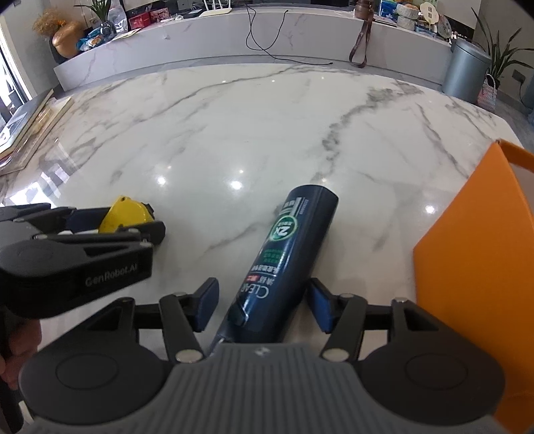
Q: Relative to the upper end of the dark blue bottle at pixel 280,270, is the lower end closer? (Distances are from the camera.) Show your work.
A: Ends: lower 239,353; upper 319,184
Axis, upper to lower (right, down, forward): x=-0.42, y=0.80, z=-0.43
Result: yep
